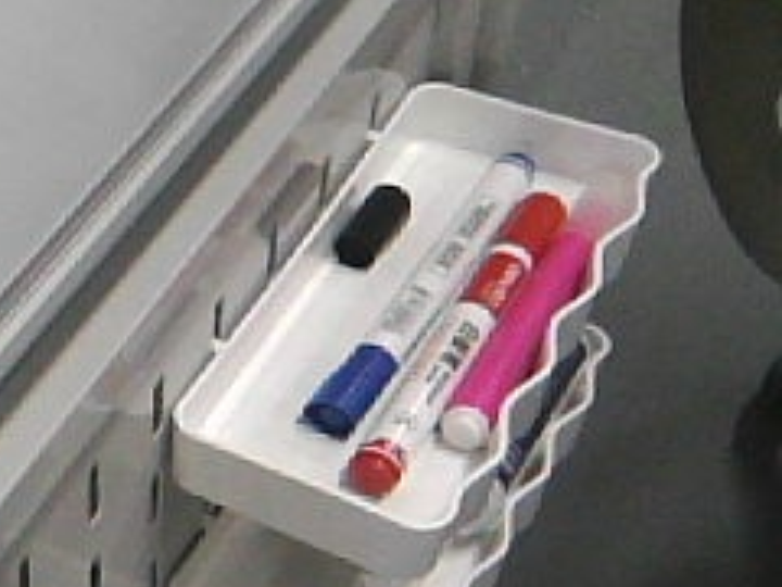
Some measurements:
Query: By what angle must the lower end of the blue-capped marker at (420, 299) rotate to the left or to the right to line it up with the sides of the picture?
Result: turn it to the right by 36°
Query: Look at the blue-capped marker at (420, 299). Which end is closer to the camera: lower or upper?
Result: the lower end
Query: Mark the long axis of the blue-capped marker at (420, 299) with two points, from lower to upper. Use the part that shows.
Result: (322, 433) and (525, 155)
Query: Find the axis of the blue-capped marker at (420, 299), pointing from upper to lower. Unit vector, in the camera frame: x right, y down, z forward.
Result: x=-0.39, y=0.58, z=-0.72
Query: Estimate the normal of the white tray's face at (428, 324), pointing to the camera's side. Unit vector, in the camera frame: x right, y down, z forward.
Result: x=0.05, y=-0.75, z=-0.66
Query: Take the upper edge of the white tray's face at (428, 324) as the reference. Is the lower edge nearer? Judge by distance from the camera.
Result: yep
